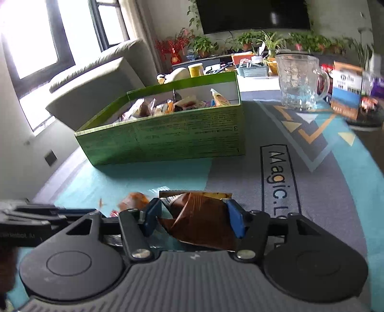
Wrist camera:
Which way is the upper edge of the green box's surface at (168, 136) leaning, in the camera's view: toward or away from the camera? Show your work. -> Normal (right, down, forward): (-0.18, 0.62, -0.76)
Result: toward the camera
